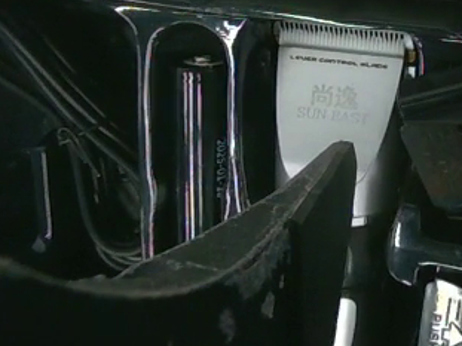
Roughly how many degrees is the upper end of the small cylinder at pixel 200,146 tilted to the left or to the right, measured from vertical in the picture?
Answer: 0°.
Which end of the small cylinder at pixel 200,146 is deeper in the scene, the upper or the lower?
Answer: Lower.
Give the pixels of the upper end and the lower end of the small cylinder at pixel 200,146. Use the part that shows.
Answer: 201,55 and 200,240
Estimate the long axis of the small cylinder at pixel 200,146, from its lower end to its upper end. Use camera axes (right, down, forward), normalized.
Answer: (-0.01, -0.93, -0.37)
